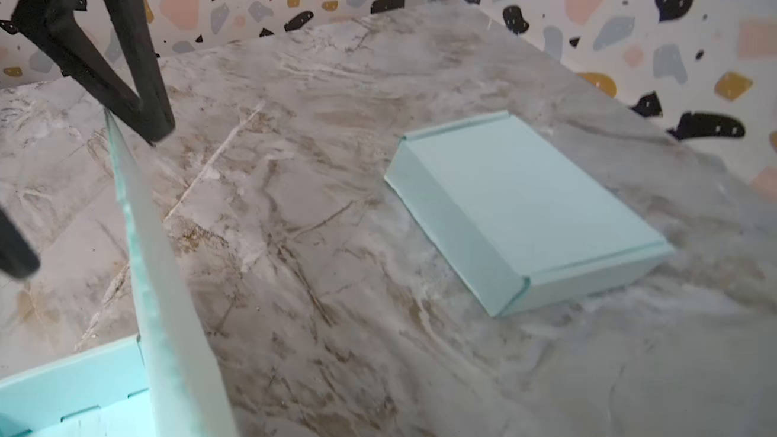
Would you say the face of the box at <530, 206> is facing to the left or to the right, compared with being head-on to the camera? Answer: Right
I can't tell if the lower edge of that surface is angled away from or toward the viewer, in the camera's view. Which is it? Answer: Toward
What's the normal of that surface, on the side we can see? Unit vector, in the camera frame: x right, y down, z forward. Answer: [0.22, -0.68, -0.70]
